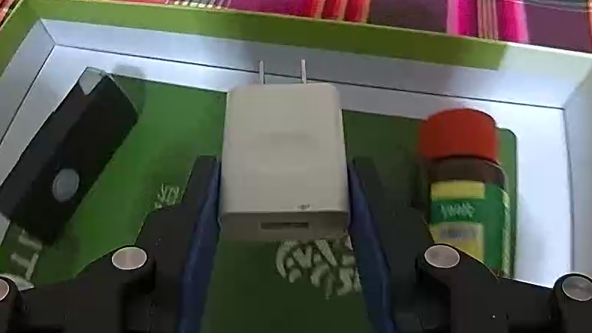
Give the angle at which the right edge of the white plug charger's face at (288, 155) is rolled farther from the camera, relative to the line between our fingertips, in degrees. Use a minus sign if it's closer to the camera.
-3
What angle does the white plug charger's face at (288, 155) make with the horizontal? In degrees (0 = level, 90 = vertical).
3 deg.
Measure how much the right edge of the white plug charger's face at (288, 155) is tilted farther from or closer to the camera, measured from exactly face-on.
2 deg closer.
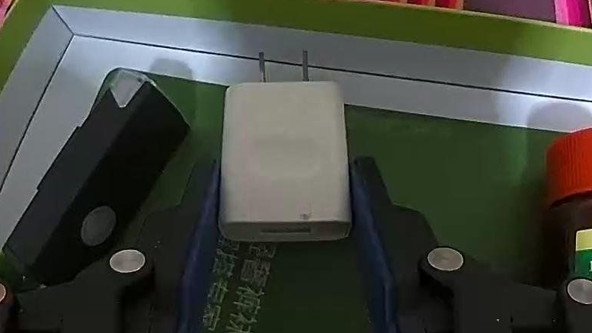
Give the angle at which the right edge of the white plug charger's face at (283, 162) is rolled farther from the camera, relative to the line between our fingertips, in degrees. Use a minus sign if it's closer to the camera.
-5
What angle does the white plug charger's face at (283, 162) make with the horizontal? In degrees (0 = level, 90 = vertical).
4 deg.
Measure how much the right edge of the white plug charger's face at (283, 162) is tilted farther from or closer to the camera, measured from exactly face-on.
5 deg closer.
